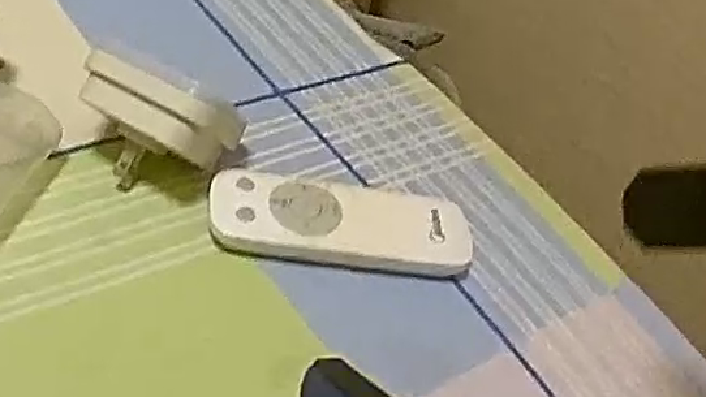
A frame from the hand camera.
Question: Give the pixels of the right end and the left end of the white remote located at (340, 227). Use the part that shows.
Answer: (475, 247) and (205, 207)

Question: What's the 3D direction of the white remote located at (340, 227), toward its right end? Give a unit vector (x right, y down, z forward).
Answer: [0.96, 0.15, 0.25]

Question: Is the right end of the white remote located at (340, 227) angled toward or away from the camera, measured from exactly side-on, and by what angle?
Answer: 14 degrees away from the camera

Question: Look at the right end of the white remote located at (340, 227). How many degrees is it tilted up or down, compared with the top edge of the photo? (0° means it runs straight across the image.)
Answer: 8 degrees down

